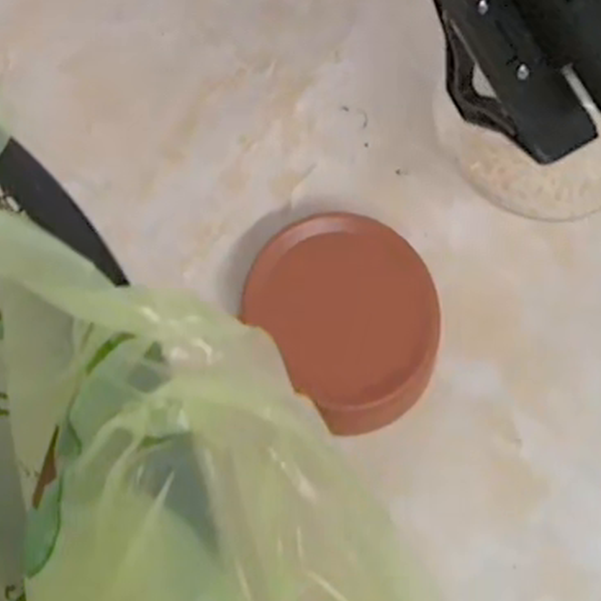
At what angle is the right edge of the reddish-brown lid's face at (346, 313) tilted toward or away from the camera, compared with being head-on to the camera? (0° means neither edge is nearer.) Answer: 7° away
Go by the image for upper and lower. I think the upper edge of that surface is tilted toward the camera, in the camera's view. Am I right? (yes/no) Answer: no
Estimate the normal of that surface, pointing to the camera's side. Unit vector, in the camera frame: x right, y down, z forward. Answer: (0.07, -0.35, -0.93)
